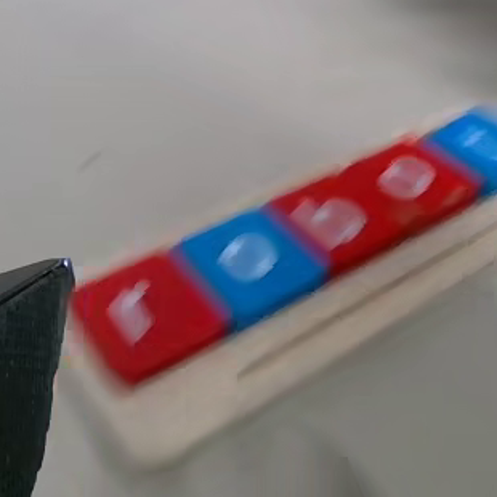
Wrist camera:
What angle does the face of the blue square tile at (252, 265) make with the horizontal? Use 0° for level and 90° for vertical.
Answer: 3 deg.
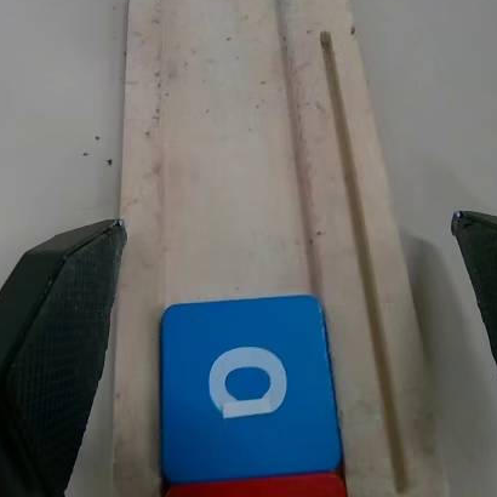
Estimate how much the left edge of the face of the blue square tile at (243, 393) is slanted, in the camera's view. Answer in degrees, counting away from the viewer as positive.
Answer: 0
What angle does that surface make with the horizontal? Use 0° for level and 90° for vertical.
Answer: 2 deg.
